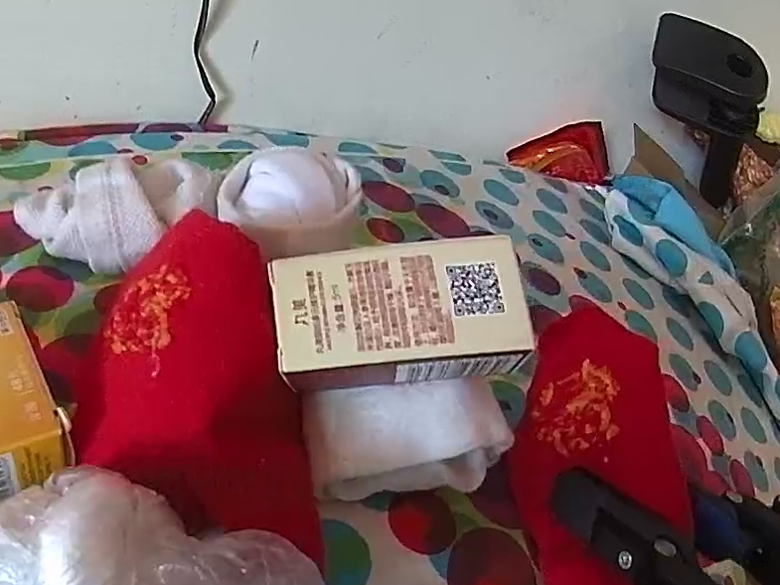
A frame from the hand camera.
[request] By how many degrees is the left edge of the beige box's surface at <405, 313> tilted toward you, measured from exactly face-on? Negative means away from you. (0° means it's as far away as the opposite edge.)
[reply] 4
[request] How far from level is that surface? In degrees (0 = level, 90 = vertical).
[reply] 36 degrees.
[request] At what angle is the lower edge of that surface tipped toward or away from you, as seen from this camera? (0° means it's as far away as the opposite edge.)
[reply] 17 degrees toward me.
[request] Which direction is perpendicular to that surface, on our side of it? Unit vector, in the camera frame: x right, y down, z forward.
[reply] [0.03, -0.33, -0.94]
